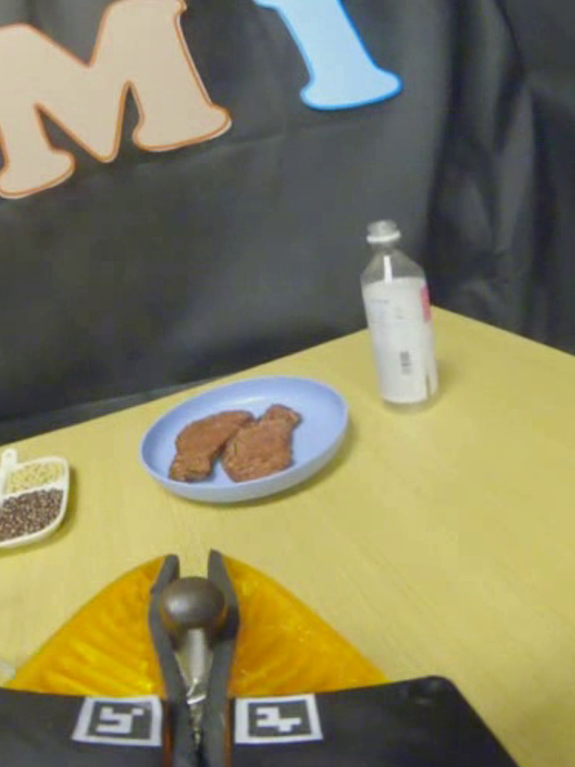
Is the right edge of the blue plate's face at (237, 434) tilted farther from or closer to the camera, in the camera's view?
Closer.

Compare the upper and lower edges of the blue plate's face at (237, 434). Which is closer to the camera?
Lower.

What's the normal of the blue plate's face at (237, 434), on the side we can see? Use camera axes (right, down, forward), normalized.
x=-0.22, y=-0.86, z=-0.45

